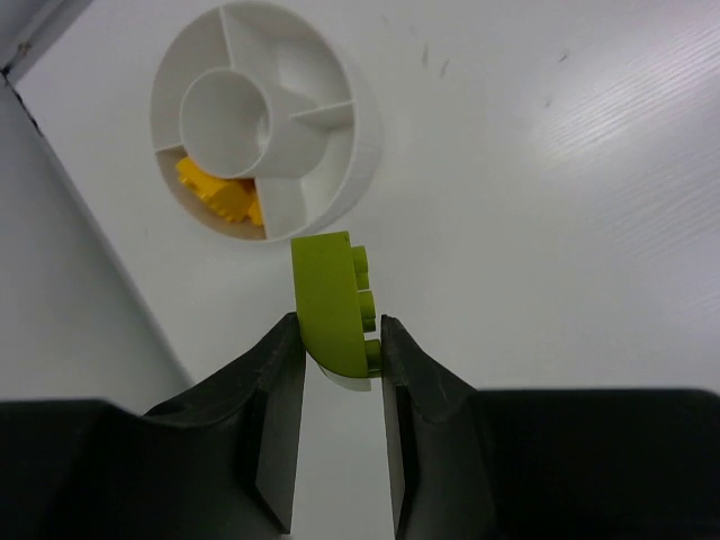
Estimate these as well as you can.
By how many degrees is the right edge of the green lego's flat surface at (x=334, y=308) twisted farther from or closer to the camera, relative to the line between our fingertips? 4 degrees closer.
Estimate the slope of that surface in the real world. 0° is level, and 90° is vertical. 24 degrees.
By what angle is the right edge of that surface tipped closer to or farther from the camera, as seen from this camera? 7 degrees closer.
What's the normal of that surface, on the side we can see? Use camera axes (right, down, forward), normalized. (-0.07, -0.15, -0.99)
